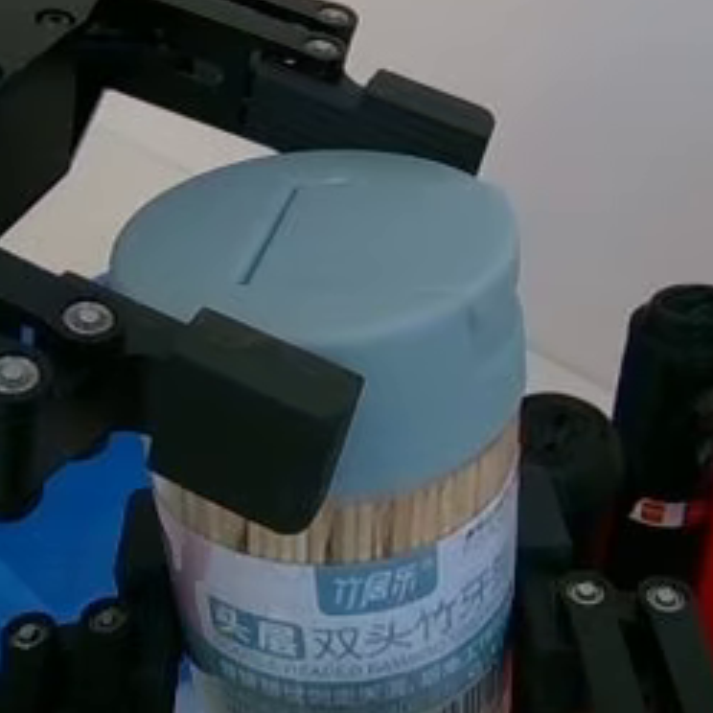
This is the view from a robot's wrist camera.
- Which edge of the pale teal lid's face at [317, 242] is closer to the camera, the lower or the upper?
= The lower edge.
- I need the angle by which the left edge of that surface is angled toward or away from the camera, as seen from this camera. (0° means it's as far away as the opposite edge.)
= 4 deg away from the camera.
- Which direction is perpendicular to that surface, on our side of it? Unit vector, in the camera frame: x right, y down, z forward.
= [-0.01, -0.81, -0.59]
